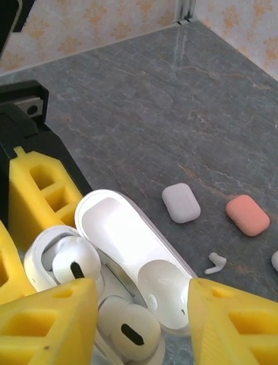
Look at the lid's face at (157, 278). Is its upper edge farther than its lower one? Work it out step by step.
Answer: Normal (right, down, forward): [-0.22, 0.10, -0.97]
Result: no
